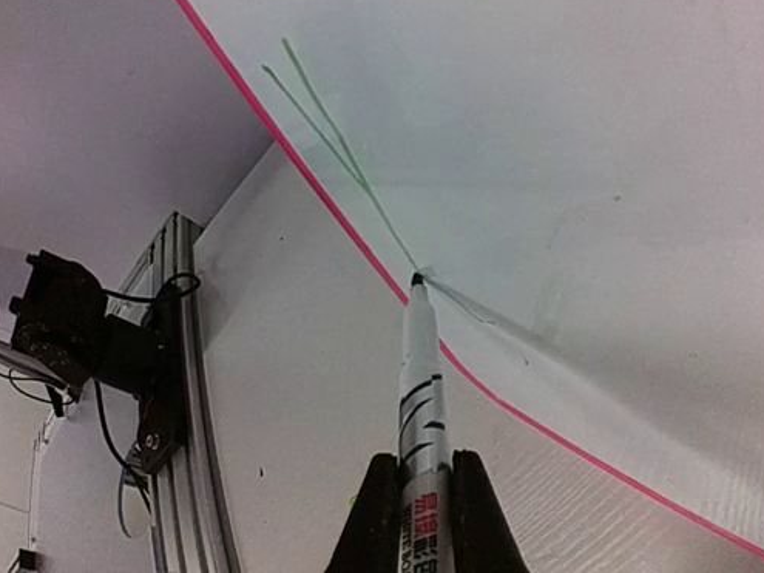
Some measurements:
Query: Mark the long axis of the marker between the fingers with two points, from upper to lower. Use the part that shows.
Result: x=419, y=274 and x=427, y=572
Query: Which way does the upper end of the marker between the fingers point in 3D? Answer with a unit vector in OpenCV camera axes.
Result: x=0.05, y=-0.51, z=0.86
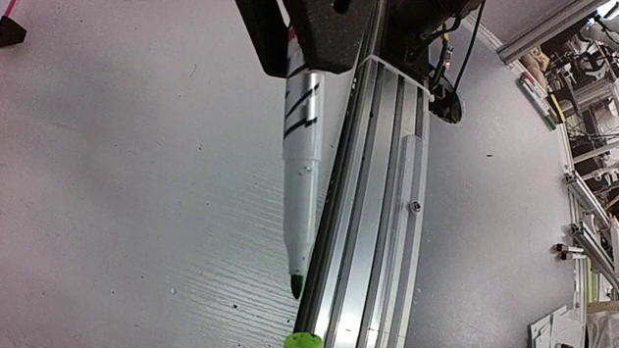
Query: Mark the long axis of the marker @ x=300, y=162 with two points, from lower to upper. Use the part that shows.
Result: x=297, y=298 and x=304, y=26
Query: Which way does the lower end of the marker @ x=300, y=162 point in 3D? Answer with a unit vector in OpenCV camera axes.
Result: x=-0.03, y=1.00, z=0.03
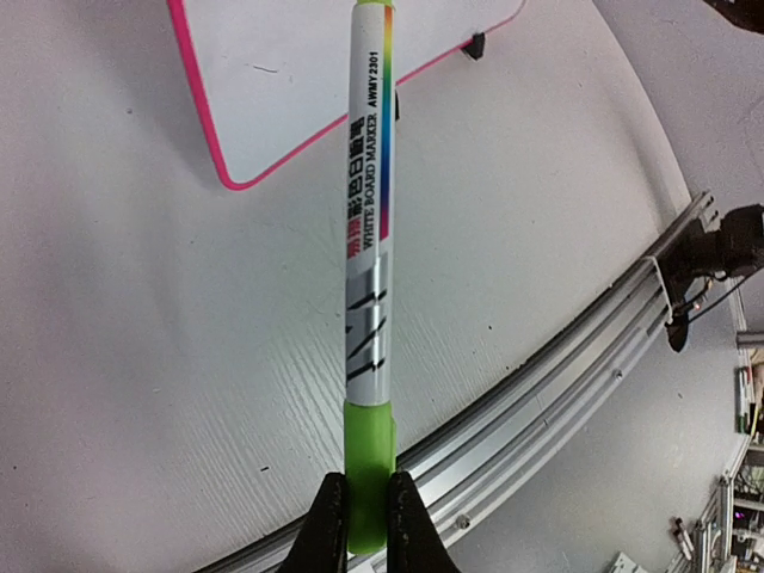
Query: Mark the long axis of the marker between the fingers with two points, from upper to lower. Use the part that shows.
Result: x=372, y=0 and x=367, y=553
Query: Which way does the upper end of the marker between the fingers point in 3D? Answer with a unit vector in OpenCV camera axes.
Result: x=0.01, y=-1.00, z=-0.03
